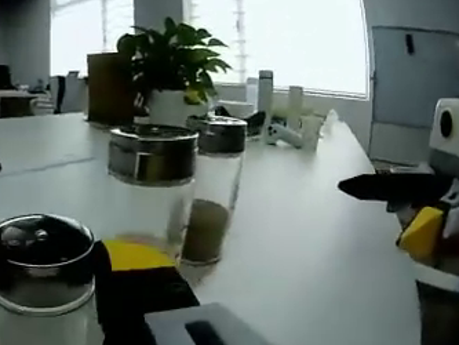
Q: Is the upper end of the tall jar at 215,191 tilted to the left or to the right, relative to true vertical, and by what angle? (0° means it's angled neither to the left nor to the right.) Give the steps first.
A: Ends: upper 224,116; lower 199,265
Axis, lower to upper (right, down, forward): (0.12, -0.96, -0.24)
Up: (0.14, -0.95, -0.26)
Result: 1° left
